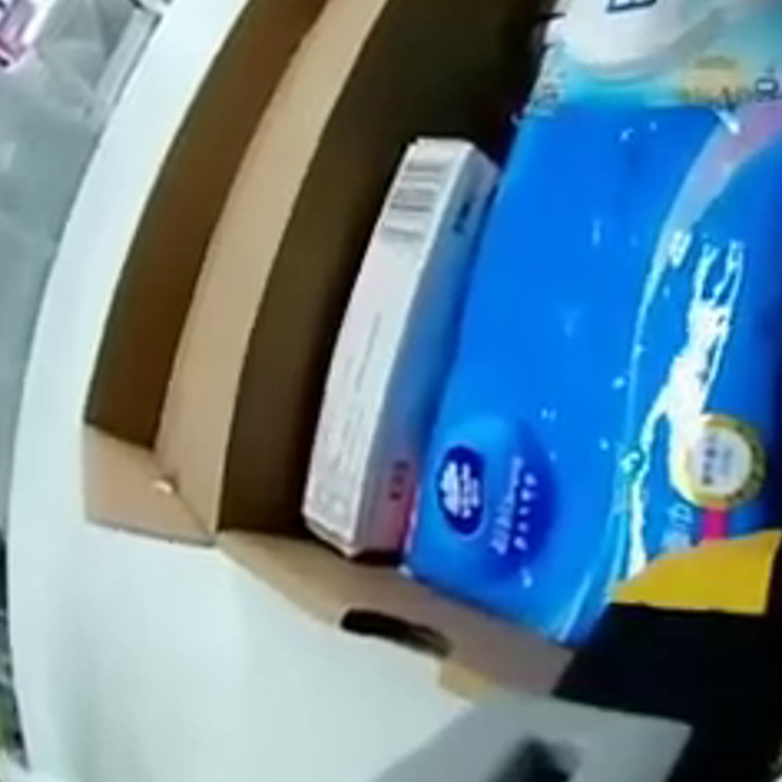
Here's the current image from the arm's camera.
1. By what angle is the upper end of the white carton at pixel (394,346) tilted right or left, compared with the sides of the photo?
right by 13 deg
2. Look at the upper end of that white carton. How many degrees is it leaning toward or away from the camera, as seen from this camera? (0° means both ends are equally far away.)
away from the camera by 5 deg
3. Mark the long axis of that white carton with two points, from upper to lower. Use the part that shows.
(454,140) and (356,556)
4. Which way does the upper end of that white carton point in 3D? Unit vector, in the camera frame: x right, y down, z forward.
[0.24, -0.97, 0.02]
